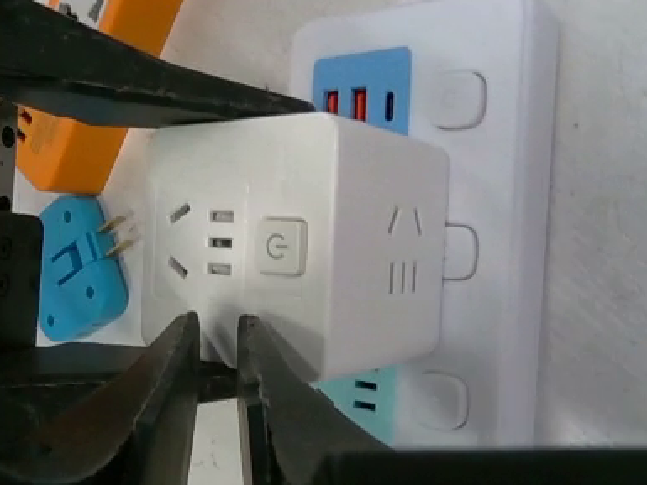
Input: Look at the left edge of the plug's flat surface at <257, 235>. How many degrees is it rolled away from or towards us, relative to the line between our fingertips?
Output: away by 36 deg
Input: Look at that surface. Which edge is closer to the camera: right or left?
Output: right
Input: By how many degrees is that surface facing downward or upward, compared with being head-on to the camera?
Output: 0 deg
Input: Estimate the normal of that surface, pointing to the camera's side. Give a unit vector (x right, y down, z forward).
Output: x=-0.49, y=0.00, z=-0.87
